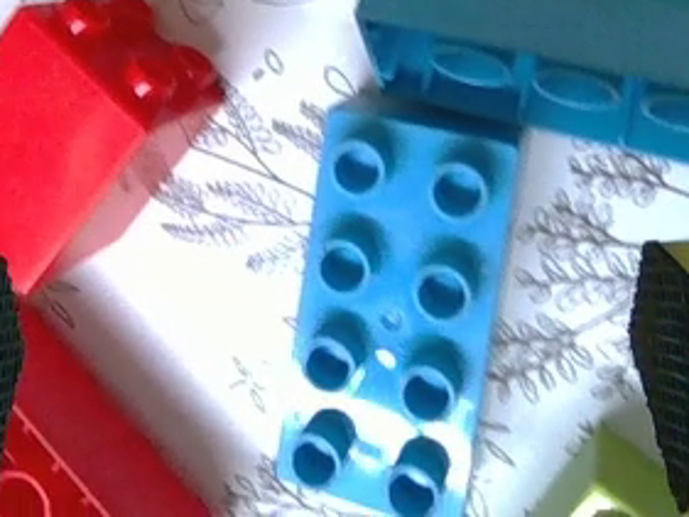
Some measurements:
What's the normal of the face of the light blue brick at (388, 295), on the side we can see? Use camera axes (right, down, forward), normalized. x=-0.27, y=0.31, z=-0.91
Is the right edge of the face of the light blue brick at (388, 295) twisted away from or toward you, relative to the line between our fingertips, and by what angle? Toward me by 17°.
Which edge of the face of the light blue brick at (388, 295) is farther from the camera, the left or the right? The left edge.
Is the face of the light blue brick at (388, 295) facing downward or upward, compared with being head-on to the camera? Downward.
